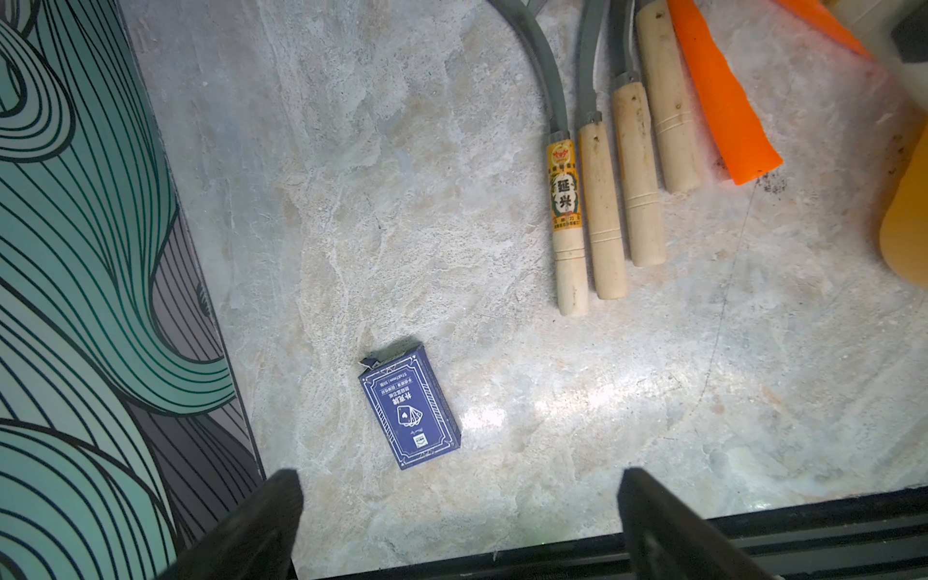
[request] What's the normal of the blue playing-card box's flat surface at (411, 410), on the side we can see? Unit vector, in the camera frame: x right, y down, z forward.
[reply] x=-0.06, y=0.11, z=-0.99
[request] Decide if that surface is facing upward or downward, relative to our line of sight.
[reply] Down
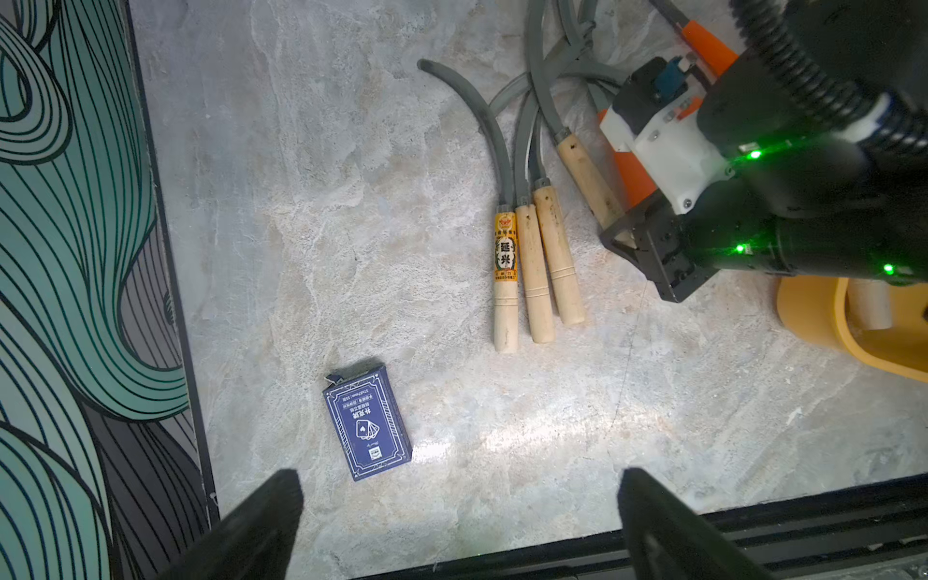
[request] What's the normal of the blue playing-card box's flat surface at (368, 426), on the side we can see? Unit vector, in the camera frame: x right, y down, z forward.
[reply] x=0.06, y=0.02, z=-1.00
